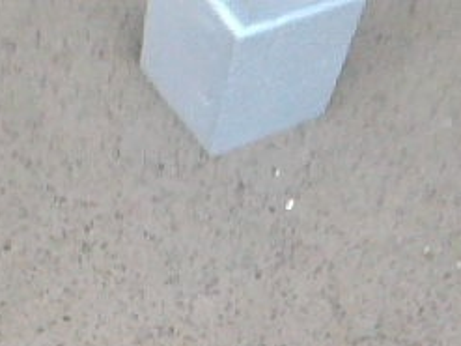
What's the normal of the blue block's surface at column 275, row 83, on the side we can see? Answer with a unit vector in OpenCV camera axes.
[0.55, 0.66, -0.51]
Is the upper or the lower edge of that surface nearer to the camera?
upper
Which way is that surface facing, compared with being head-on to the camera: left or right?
right
